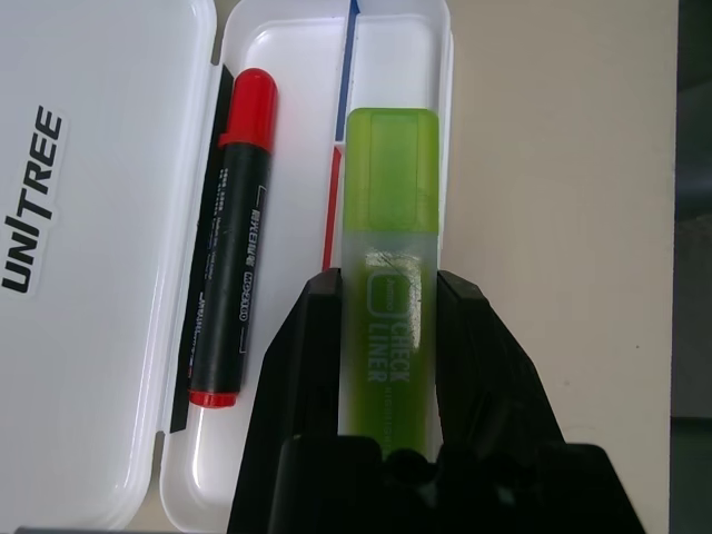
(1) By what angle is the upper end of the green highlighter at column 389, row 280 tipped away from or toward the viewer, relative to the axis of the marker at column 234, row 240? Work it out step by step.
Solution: Ends: upper column 394, row 109; lower column 383, row 455
Axis, lower to upper (right, down, forward): (0.04, -0.99, 0.14)
Other ends: upper column 258, row 69; lower column 213, row 408
Other axis, lower to upper: (0.09, -0.98, 0.15)
Result: Toward by 1 degree.
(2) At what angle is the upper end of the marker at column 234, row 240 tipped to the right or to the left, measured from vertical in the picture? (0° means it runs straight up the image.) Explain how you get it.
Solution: Ends: upper column 258, row 69; lower column 213, row 408
Result: Right by 8 degrees.
